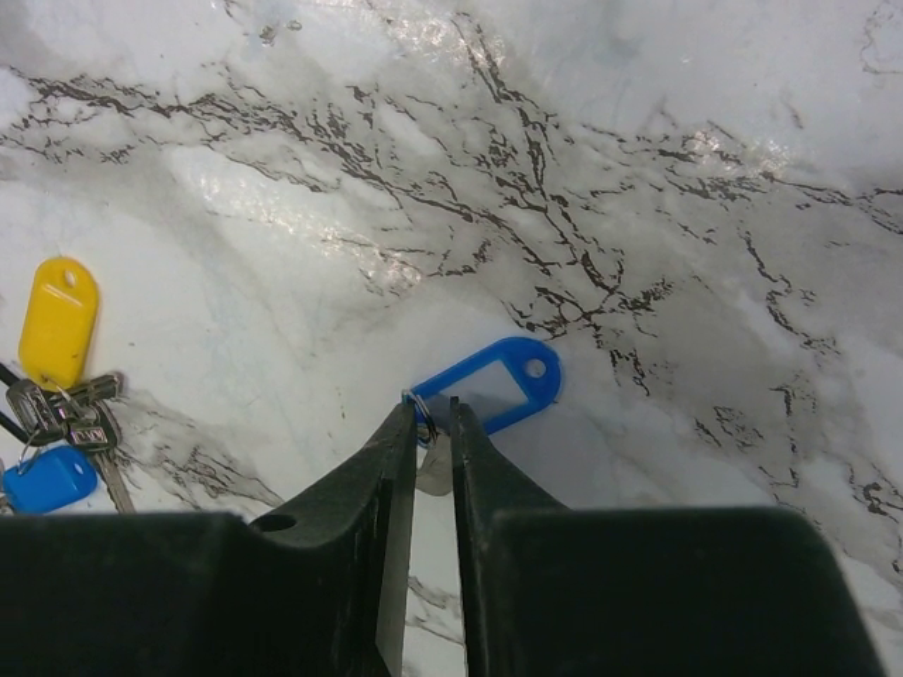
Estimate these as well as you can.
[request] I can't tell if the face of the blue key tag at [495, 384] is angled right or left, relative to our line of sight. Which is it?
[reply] left
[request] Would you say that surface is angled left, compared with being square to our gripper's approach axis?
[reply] yes
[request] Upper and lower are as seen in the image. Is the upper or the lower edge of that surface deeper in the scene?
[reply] lower
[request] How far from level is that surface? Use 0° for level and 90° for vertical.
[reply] 0 deg
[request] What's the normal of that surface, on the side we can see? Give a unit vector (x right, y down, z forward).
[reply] x=-0.27, y=0.32, z=-0.91
